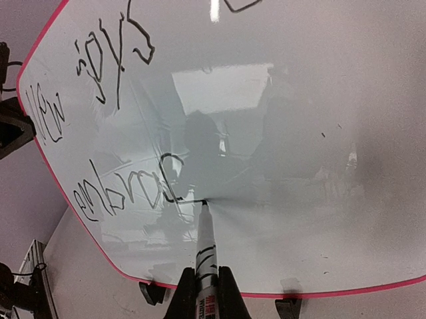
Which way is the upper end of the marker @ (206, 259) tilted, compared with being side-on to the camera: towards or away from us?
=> Away
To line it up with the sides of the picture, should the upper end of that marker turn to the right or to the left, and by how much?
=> Turn it right by 1°
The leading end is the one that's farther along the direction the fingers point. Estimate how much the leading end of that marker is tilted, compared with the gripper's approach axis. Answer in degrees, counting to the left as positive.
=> 1
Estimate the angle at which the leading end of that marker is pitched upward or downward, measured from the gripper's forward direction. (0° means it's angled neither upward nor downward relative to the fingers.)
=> Down by 9°
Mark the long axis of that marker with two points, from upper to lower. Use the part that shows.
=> (205, 200) and (207, 318)
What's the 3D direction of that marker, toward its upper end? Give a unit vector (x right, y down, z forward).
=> x=-0.04, y=-0.29, z=0.96
